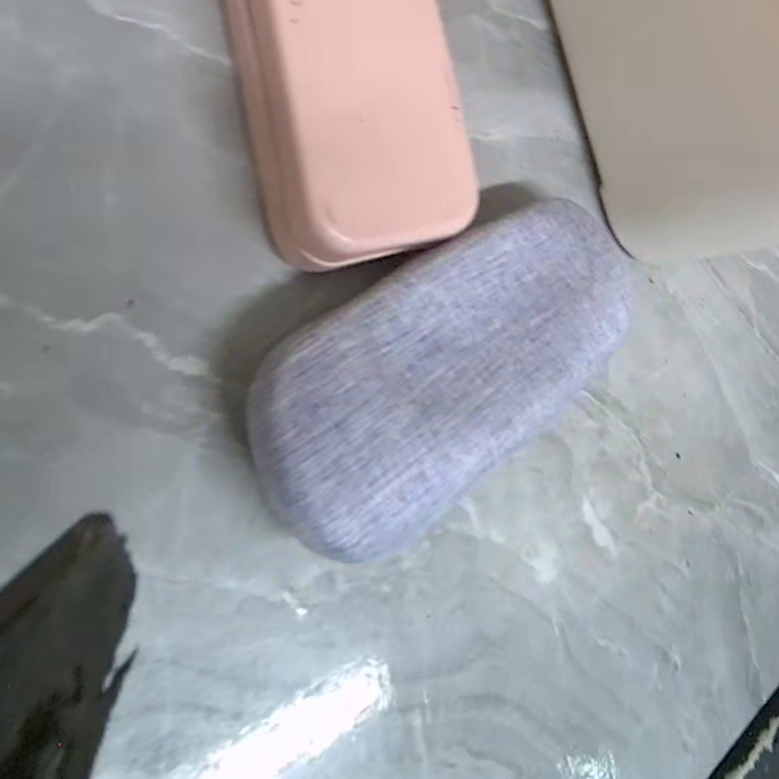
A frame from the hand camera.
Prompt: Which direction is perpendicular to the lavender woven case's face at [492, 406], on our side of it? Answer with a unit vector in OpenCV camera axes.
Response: (0.49, -0.25, -0.83)

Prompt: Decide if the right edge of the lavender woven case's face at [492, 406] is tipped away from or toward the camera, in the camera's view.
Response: Away

